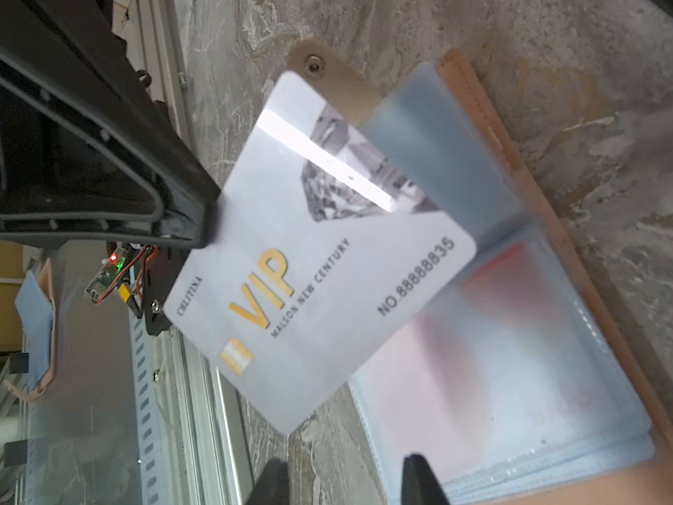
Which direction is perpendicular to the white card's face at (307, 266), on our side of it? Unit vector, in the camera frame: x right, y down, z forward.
(-0.36, 0.39, -0.85)
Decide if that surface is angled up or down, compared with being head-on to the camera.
Down.
